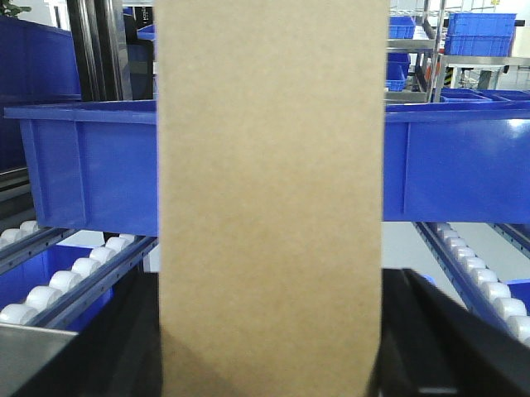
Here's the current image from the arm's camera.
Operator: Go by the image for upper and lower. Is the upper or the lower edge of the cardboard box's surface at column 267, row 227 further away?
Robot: The lower edge.
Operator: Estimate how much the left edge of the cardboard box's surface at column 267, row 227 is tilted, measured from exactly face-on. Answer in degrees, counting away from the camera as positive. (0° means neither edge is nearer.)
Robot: 0
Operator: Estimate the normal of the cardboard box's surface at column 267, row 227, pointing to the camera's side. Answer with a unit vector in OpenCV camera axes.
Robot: x=0.00, y=0.16, z=-0.99
